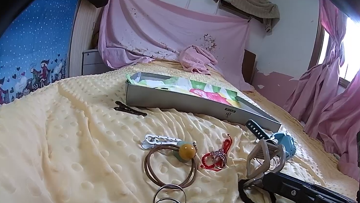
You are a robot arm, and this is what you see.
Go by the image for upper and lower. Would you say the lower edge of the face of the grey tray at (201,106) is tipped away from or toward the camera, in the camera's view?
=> away from the camera
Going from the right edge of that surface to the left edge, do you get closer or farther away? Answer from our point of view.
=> closer
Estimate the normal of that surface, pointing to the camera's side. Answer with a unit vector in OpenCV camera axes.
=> x=0.14, y=0.40, z=-0.91
